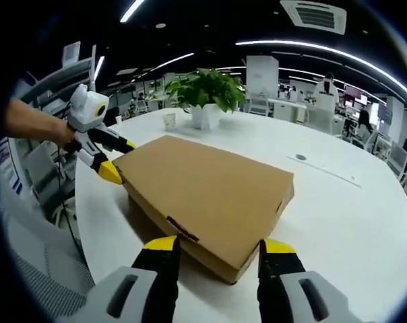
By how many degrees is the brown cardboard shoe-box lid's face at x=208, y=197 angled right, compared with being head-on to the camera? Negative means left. -8
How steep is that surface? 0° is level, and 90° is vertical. 3 degrees
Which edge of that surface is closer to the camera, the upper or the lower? The lower edge
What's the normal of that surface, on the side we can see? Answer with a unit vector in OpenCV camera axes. (-0.12, -0.85, -0.51)
